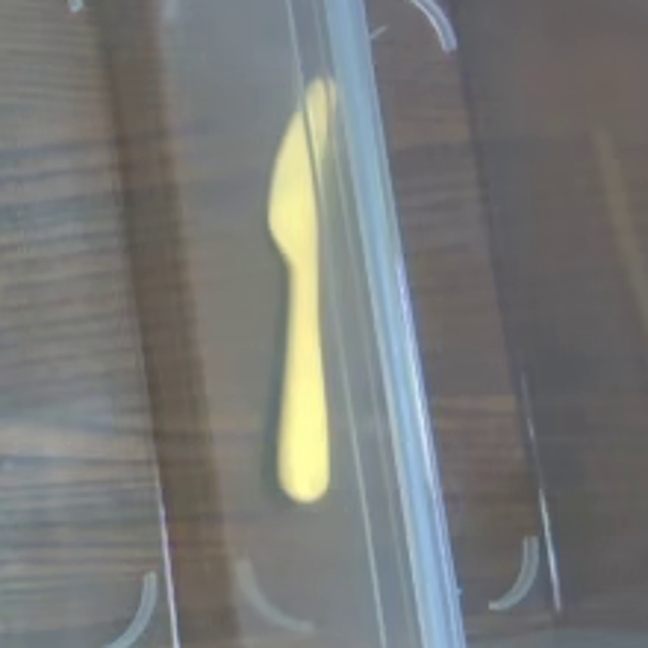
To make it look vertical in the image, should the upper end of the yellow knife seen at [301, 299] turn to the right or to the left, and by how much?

Turn it 2 degrees right.

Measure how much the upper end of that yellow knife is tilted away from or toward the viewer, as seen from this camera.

2 degrees away.

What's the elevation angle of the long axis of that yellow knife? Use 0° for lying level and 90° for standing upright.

13 degrees.

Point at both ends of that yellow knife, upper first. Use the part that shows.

[295, 84] and [306, 502]

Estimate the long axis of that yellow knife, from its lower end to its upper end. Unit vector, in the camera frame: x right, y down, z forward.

x=-0.06, y=-1.00, z=0.01

